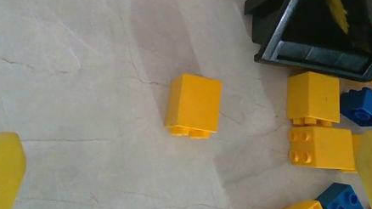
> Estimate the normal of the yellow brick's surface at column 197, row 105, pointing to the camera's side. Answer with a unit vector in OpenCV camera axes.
[0.30, -0.10, -0.95]
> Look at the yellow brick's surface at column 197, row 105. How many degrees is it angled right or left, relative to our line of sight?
20 degrees right
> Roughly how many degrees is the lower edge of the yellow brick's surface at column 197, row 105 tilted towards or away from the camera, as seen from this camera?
6 degrees towards
